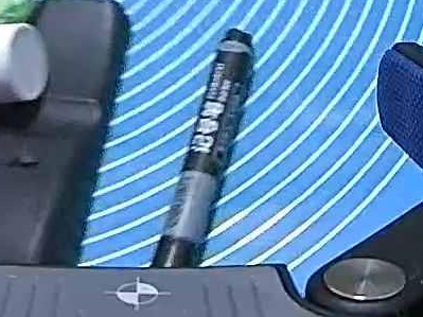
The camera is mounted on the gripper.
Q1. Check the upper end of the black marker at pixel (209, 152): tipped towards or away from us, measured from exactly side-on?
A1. away from us

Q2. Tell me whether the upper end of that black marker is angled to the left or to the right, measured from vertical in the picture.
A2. to the right

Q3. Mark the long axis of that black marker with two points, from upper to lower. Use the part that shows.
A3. (240, 32) and (175, 272)

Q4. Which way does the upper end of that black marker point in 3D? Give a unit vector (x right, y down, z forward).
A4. (0.22, -0.84, 0.50)

